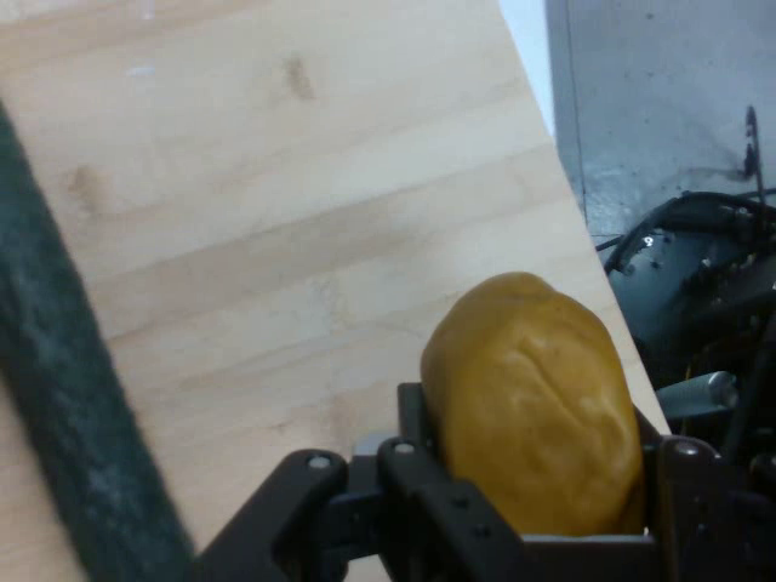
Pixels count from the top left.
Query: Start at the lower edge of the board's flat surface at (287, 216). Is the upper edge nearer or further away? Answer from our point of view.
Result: Further away.
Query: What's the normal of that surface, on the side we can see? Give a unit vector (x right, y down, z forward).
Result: (0.06, -0.15, -0.99)
